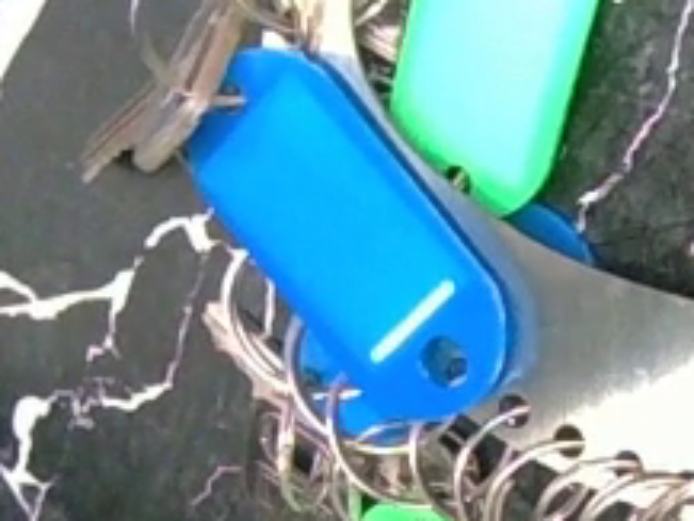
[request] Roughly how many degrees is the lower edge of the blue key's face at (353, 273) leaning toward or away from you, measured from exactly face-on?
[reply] Away by 6°
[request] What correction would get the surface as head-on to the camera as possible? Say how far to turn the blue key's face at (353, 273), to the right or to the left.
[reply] Turn it right by 28°
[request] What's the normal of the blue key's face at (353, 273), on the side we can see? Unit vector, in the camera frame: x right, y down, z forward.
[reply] (-0.47, 0.09, -0.88)
